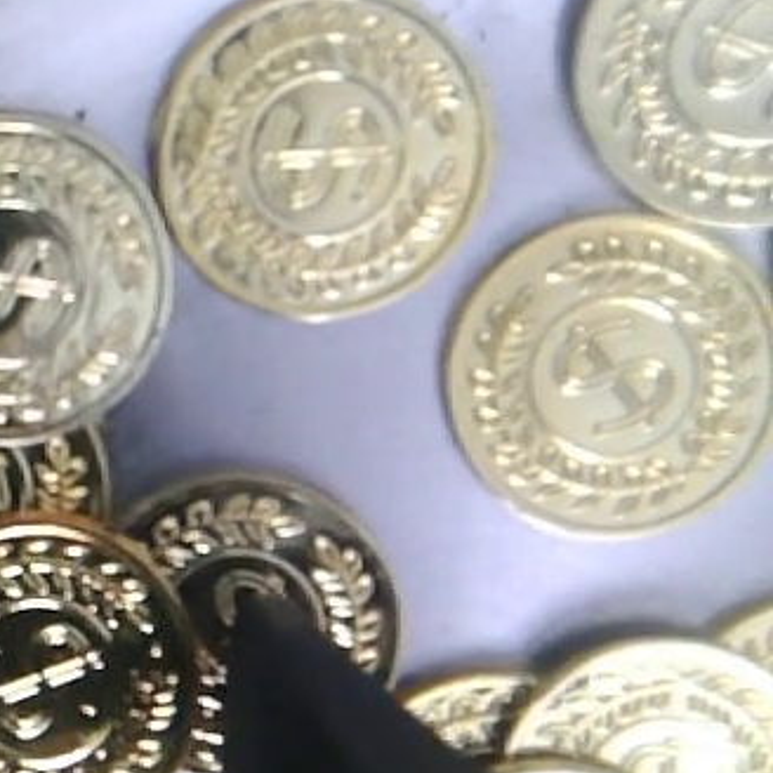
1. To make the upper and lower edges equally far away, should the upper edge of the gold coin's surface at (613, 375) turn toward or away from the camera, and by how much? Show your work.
Normal (right, down, forward): x=0.24, y=0.14, z=-0.96
Result: Turn it away from the camera by 8°.
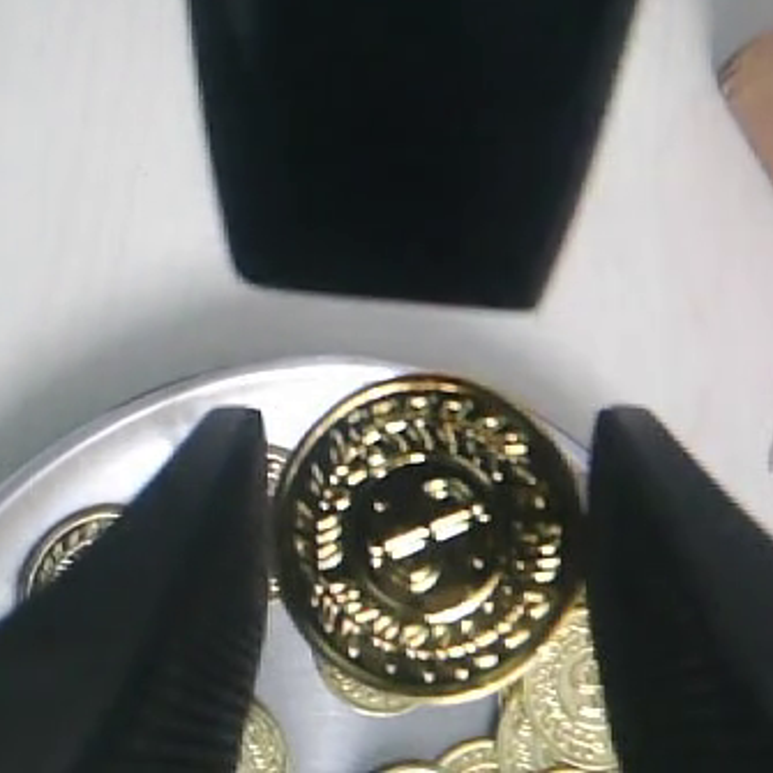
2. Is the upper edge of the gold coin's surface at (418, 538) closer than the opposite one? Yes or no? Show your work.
Normal (right, down, forward): x=-0.02, y=0.15, z=-0.99
Result: Yes.
